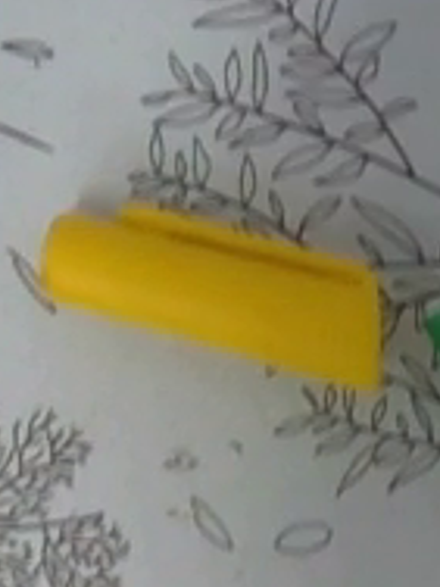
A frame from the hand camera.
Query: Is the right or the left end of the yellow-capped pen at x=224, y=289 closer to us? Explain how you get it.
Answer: Ends: right x=391, y=333; left x=46, y=243
Axis, left to right (right, down, forward): (0.95, 0.22, -0.20)
Result: right
